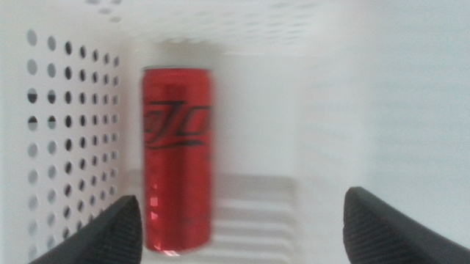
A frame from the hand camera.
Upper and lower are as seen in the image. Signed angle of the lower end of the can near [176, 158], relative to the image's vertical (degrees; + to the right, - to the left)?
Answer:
0
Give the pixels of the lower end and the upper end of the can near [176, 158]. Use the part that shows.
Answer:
[176, 253] and [177, 67]
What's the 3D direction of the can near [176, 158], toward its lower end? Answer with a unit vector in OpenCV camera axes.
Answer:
(-0.01, 1.00, 0.05)
